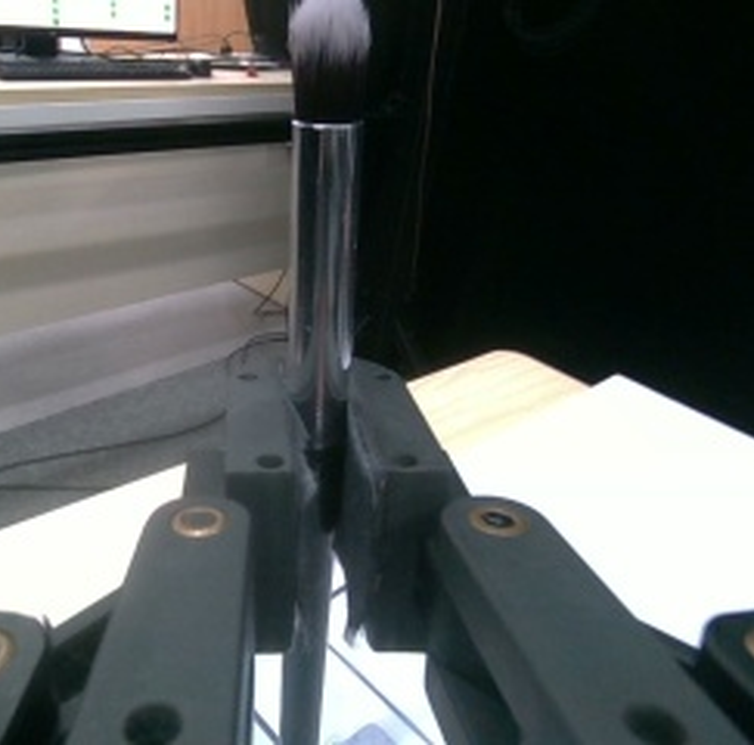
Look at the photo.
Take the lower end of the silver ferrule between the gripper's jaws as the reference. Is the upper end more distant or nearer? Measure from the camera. nearer
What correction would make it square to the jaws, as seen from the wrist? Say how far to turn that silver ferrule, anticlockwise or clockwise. 0°
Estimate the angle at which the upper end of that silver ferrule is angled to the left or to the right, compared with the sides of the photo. right by 2°
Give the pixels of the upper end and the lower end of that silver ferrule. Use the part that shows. (329, 121) and (319, 448)
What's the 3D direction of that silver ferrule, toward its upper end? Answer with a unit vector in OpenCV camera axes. [0.06, -0.94, -0.32]
